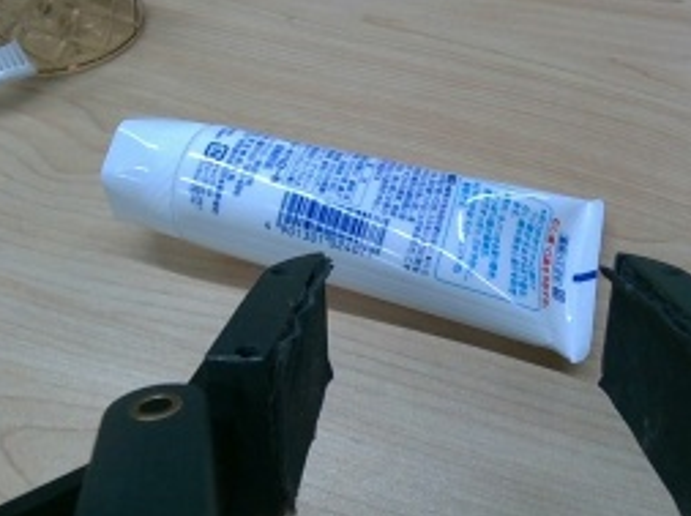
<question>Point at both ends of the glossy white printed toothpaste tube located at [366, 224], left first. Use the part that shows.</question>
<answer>[104, 155] and [608, 287]</answer>
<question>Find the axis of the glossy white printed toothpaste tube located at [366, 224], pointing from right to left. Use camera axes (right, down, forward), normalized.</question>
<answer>(-0.96, -0.25, 0.11)</answer>
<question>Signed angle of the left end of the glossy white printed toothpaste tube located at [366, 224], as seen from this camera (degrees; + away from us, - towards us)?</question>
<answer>6</answer>
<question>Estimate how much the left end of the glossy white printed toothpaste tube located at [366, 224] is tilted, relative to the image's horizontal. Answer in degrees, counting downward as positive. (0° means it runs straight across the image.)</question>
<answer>-15</answer>
